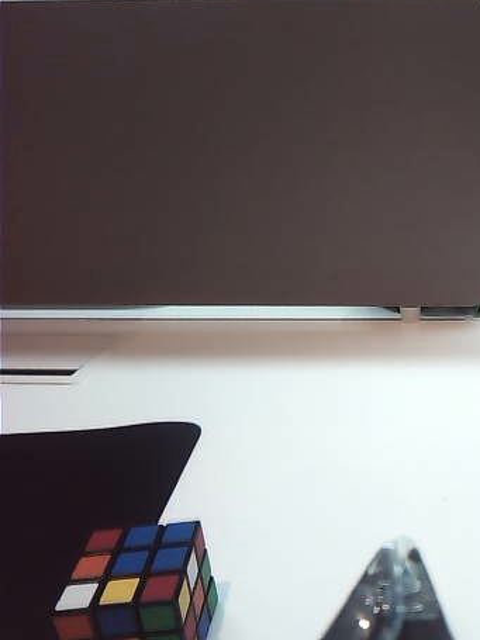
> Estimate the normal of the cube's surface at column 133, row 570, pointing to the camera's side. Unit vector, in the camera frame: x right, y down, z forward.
[-0.13, -0.92, -0.38]
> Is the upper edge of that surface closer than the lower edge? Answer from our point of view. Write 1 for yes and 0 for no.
0
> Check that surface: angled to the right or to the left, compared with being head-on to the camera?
Left.
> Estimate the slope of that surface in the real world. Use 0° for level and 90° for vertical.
0°.
